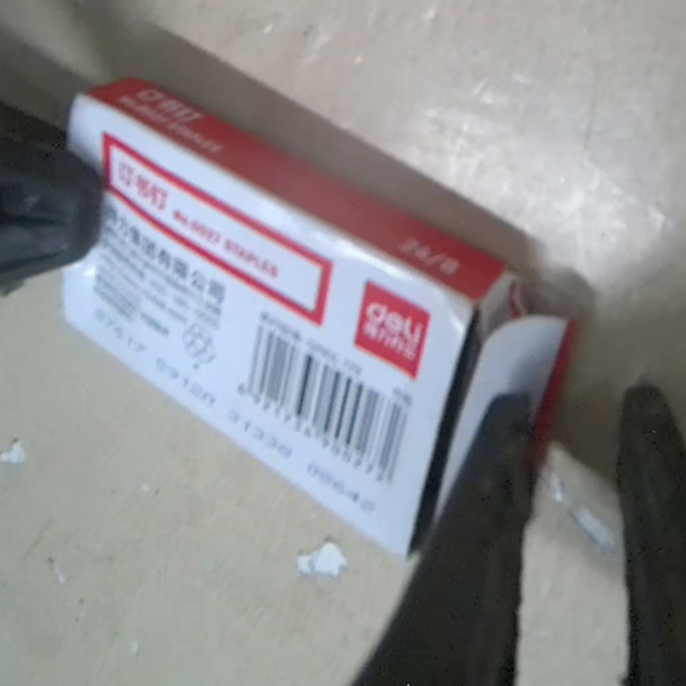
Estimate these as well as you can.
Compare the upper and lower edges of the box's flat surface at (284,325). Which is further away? the lower edge
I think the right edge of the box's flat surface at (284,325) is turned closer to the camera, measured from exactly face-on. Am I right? yes
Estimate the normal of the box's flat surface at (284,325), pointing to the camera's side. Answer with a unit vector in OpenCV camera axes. x=-0.61, y=0.43, z=-0.66
